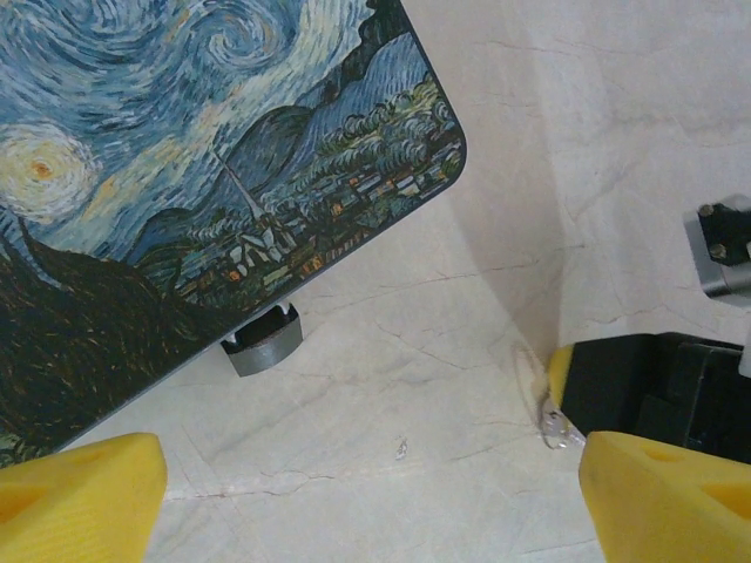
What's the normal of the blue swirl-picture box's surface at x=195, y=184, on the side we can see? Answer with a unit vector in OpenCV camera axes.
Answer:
[0.40, 0.07, -0.91]
